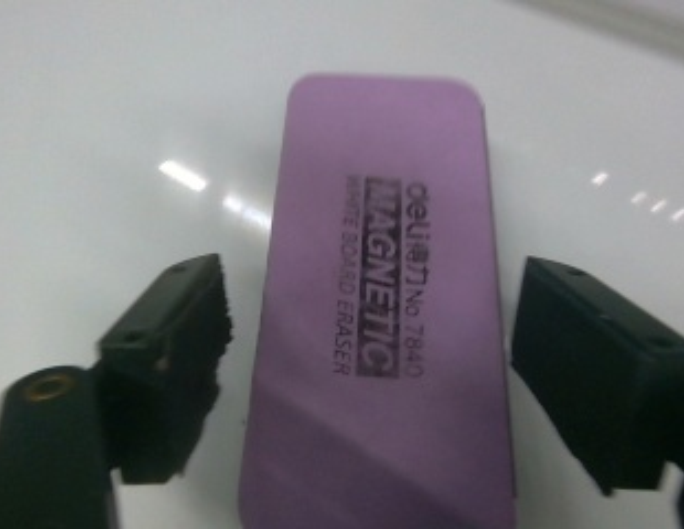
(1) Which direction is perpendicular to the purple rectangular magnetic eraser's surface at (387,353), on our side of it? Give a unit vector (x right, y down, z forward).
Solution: [0.01, -0.37, -0.93]
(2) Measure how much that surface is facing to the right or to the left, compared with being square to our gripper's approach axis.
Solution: to the left by 3 deg
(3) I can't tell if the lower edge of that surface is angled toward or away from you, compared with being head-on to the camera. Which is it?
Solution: toward me
